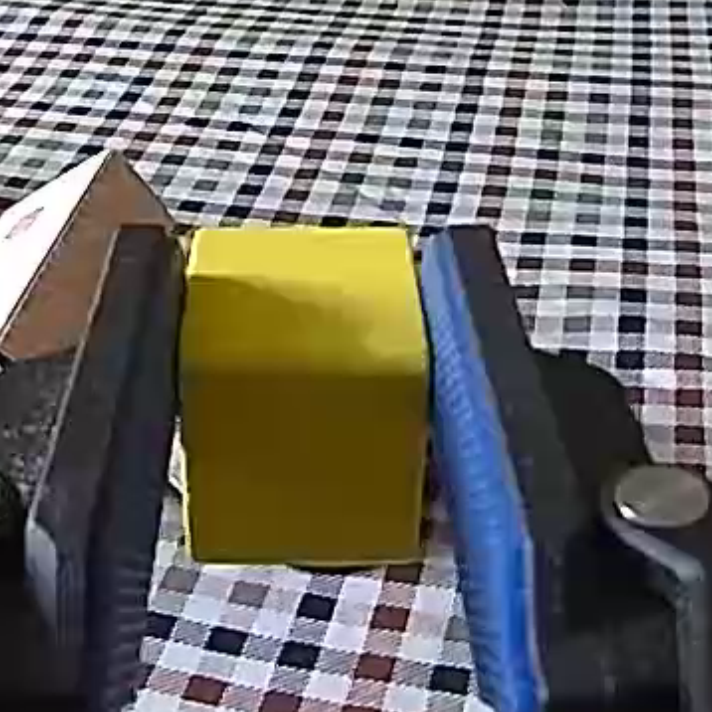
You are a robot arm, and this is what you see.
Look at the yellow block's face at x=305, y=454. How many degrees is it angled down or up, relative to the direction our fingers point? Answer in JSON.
{"direction": "down", "degrees": 6}
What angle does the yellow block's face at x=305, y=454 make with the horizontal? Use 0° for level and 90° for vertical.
89°
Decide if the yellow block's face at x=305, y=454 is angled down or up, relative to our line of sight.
Down
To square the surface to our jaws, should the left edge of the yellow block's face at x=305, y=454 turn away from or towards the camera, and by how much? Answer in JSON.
{"turn": "towards", "degrees": 3}
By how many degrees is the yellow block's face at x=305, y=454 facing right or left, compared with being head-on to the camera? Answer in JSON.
{"direction": "left", "degrees": 4}
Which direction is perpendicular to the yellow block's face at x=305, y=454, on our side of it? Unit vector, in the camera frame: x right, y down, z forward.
x=-0.01, y=0.65, z=-0.76
